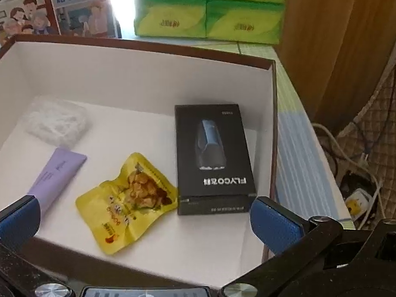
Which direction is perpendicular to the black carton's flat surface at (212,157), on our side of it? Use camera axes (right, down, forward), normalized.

(0.06, -0.61, -0.79)

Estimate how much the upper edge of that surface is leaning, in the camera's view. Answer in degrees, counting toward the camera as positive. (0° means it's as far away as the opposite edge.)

-36

